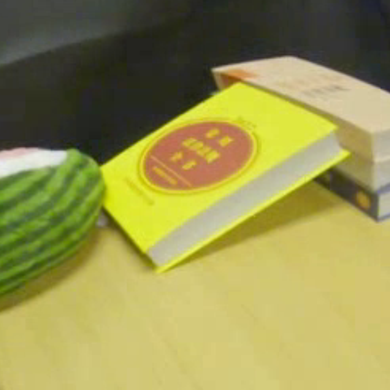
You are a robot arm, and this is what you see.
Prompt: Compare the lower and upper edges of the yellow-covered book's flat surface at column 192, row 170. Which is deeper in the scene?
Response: upper

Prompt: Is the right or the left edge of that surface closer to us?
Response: right

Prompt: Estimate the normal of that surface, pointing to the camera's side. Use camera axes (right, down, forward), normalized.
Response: (-0.36, -0.69, -0.63)

